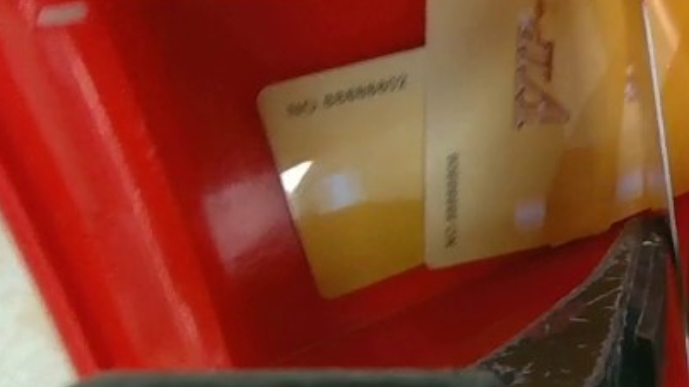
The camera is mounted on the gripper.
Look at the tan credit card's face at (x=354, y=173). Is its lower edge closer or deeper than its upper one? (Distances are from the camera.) Deeper
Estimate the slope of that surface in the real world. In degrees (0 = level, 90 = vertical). 2 degrees
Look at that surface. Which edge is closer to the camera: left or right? Left
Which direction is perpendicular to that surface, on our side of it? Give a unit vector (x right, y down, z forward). (0.29, 0.36, -0.89)
